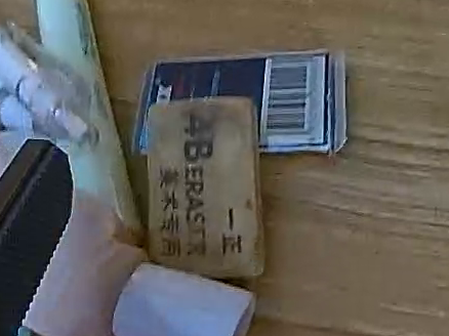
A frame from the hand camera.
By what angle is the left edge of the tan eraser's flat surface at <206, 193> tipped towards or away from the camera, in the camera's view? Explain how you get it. Normal (right, down, forward): x=-0.21, y=-0.19, z=-0.96
Result: 14° away.
